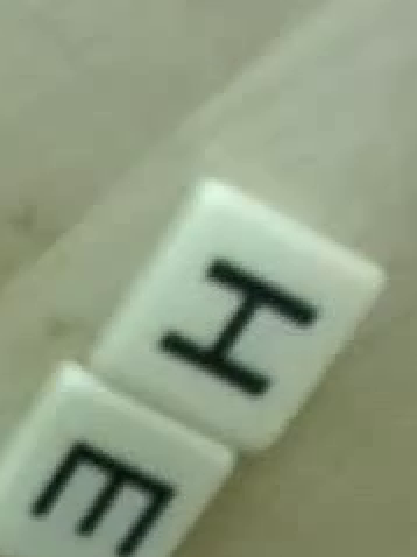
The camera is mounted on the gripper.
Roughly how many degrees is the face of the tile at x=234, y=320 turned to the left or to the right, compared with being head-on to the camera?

To the right by 21 degrees.

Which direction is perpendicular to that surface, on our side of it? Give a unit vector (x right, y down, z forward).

[0.33, 0.25, -0.91]

